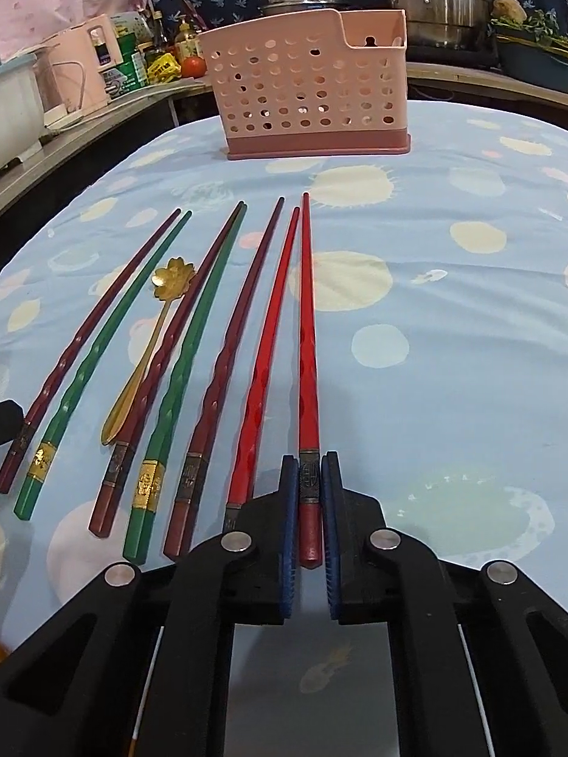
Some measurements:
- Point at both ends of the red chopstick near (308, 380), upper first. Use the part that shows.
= (305, 193) and (311, 568)
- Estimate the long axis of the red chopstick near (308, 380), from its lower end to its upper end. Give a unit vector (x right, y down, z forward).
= x=0.03, y=-0.78, z=0.62
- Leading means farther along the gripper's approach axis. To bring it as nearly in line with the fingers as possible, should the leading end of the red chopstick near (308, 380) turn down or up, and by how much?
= Turn it down by 36°
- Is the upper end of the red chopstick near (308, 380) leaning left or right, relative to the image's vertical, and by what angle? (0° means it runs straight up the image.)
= Left by 1°
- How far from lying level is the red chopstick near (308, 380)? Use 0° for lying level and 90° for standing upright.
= 2°
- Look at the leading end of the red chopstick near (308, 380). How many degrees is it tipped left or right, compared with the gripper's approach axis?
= Left by 1°
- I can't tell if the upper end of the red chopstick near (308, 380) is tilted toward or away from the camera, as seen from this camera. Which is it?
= Away
